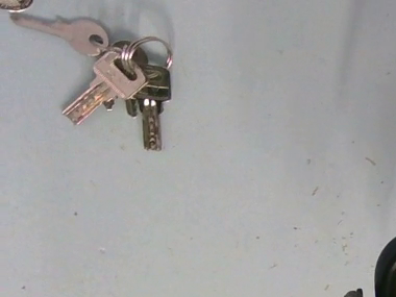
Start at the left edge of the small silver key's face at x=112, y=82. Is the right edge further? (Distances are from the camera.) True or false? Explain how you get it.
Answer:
Normal (right, down, forward): [-0.31, 0.20, -0.93]
Result: False
